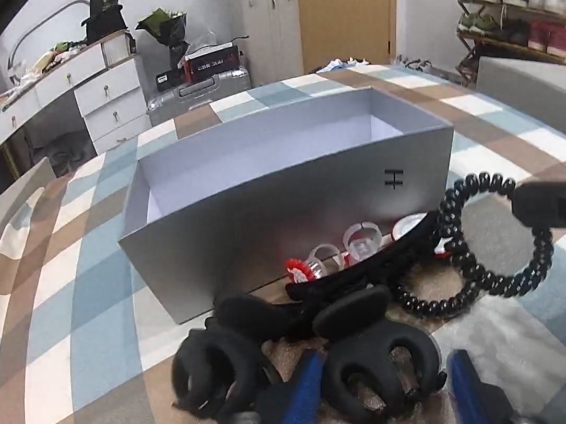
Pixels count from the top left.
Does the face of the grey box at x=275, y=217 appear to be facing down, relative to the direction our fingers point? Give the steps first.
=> Normal (right, down, forward): (0.32, 0.49, -0.81)
Fingers: (0.30, -0.06, 0.95)
Result: Yes
